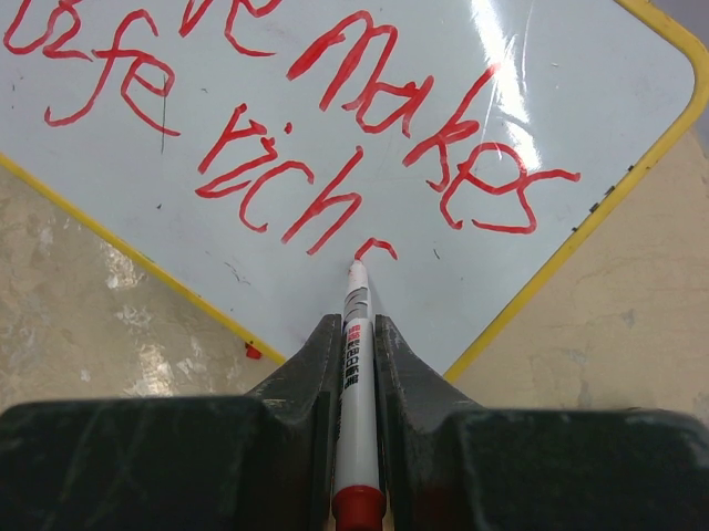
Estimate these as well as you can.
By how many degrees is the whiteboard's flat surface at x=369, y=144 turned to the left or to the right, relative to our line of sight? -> 7 degrees left.
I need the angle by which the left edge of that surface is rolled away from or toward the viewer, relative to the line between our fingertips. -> 8 degrees away.
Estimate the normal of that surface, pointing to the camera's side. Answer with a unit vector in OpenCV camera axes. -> x=-0.16, y=0.24, z=-0.96
